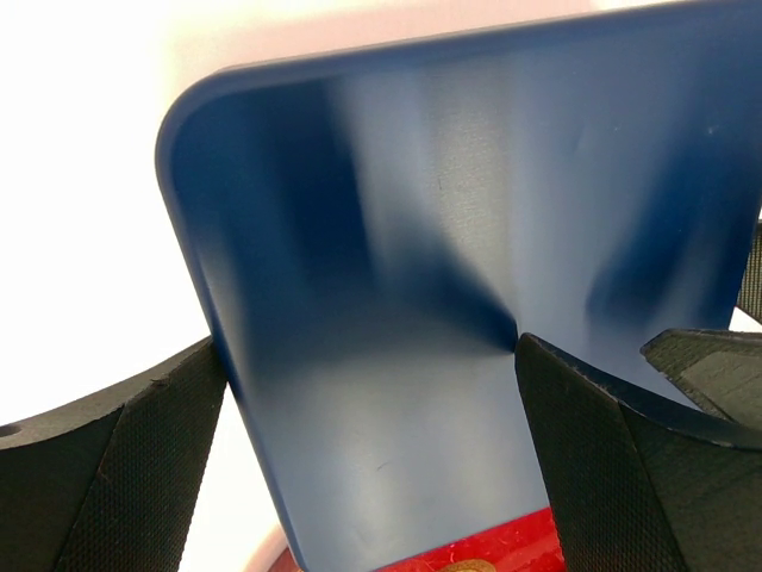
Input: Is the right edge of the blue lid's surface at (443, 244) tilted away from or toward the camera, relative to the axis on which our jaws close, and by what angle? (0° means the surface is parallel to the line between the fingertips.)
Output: Away by 15°
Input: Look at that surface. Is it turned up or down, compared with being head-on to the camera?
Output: Down
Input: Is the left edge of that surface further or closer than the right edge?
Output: Closer
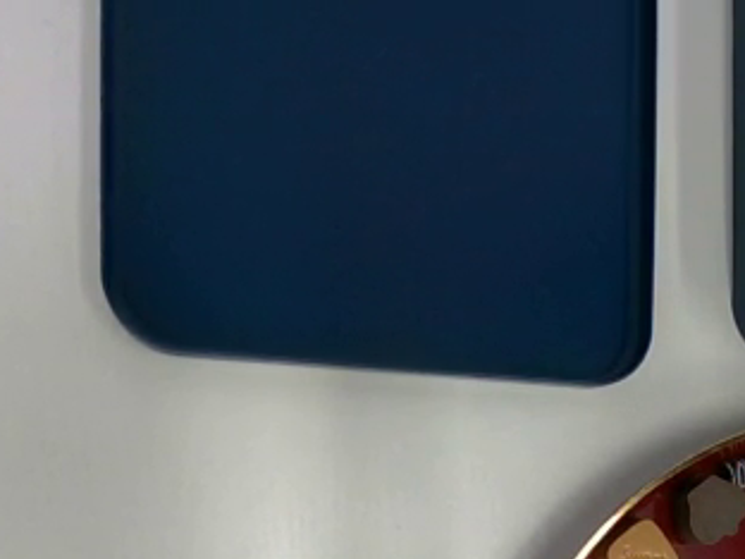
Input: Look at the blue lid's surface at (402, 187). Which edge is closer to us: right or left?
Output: Left
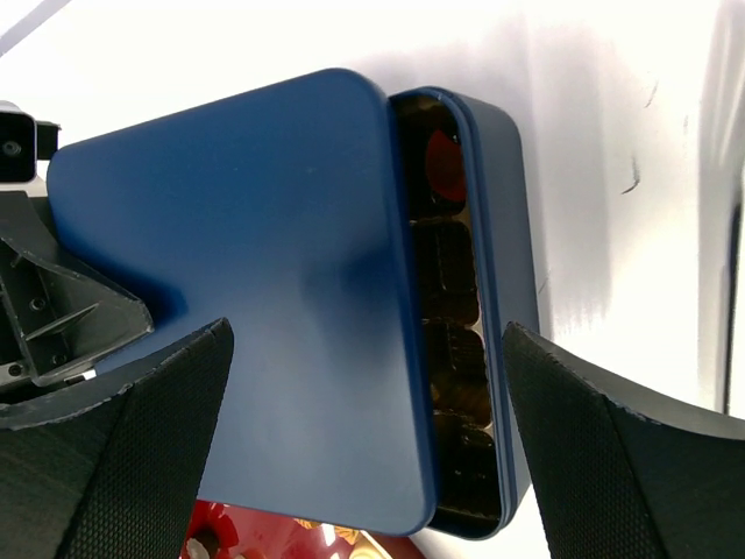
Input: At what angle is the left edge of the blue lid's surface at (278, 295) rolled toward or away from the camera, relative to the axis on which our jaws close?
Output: Away by 24°
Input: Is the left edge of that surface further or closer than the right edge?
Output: Further
